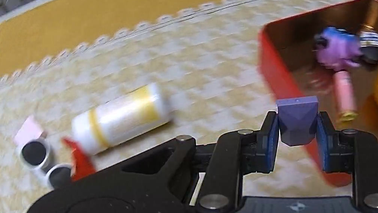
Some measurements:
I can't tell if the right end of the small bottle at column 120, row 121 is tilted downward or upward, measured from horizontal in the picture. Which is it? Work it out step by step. Ends: right column 165, row 100; left column 75, row 142
Result: up
